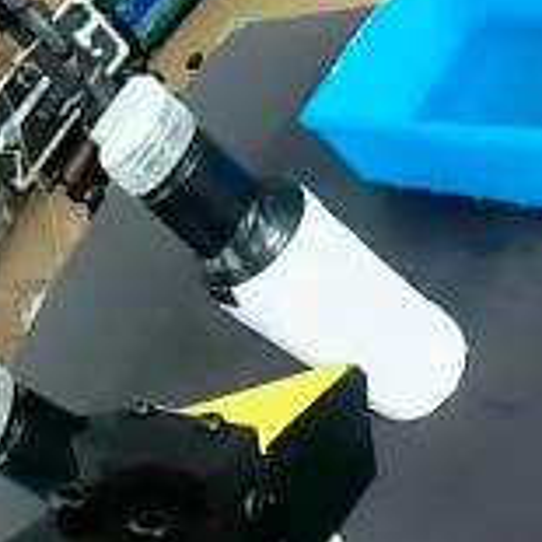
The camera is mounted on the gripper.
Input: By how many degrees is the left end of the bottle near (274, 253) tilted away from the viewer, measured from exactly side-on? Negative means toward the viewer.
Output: -26
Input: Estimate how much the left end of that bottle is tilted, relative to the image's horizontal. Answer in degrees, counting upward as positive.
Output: 39
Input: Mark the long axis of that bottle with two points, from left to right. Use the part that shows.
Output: (108, 105) and (456, 385)
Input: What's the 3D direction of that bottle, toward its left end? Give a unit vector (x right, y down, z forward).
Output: x=-0.73, y=-0.54, z=-0.42
